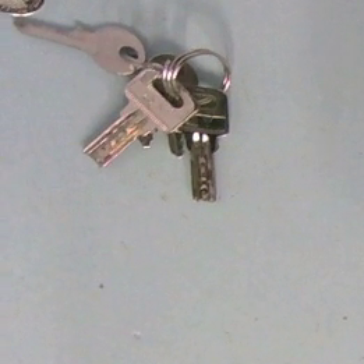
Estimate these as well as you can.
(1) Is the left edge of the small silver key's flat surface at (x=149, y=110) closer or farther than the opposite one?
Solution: farther
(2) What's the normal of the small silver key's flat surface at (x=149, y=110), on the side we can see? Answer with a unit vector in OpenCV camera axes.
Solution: x=-0.40, y=0.19, z=-0.90
